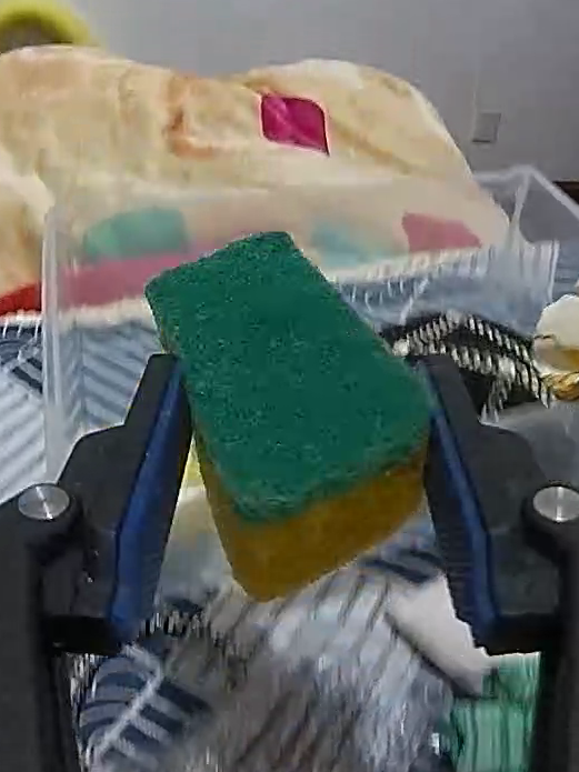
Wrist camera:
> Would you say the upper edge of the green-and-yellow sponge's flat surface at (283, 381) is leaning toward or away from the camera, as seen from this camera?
away from the camera
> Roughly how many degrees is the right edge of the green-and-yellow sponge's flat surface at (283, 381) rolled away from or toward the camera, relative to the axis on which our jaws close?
4 degrees toward the camera
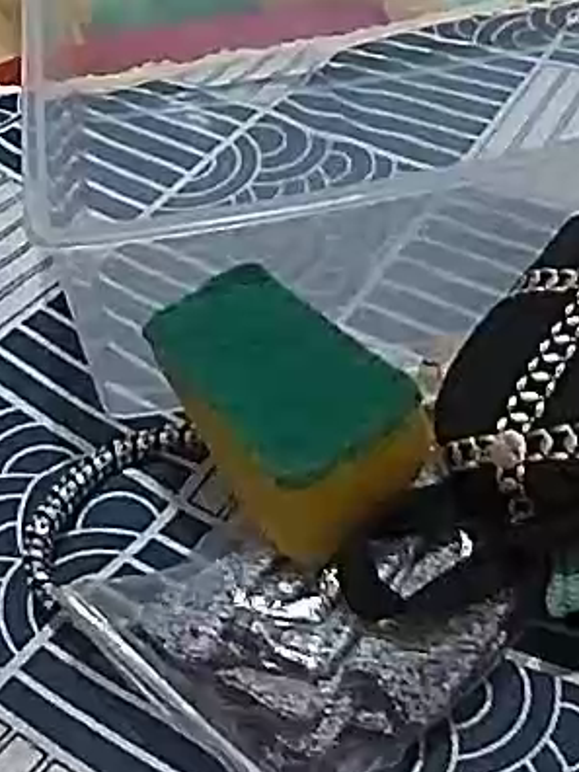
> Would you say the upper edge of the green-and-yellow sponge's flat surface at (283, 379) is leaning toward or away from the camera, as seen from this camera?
away from the camera
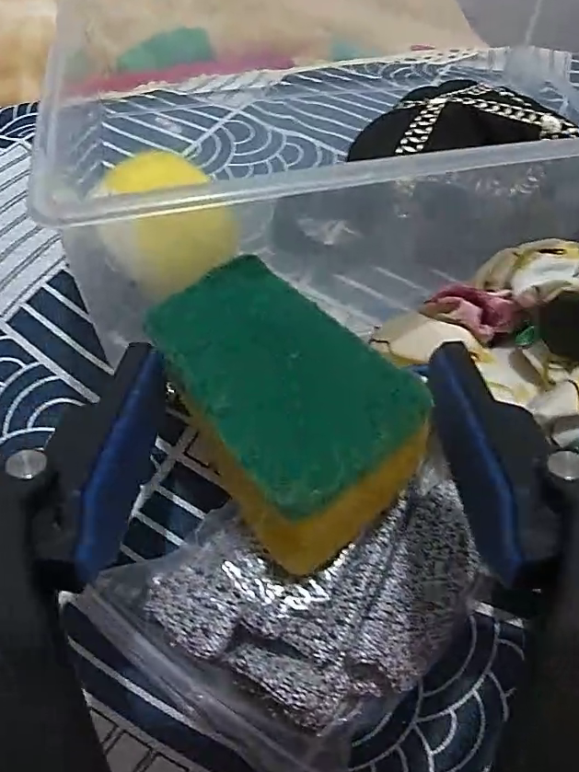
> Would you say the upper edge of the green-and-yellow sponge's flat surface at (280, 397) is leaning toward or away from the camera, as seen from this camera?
away from the camera
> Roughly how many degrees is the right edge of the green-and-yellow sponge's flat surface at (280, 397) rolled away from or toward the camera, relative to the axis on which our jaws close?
6 degrees toward the camera
